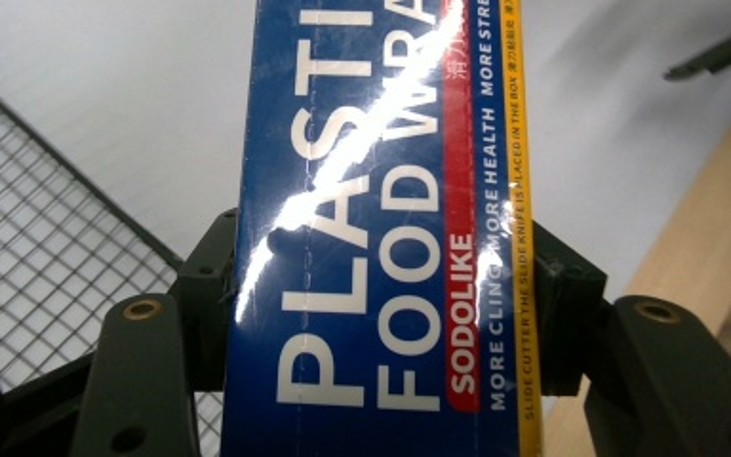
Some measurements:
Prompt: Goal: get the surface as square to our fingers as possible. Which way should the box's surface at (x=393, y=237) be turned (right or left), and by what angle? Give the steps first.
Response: Normal (right, down, forward): x=0.06, y=-0.20, z=-0.98
Fingers: x=-0.09, y=-0.32, z=0.94
Result: turn it 2° right

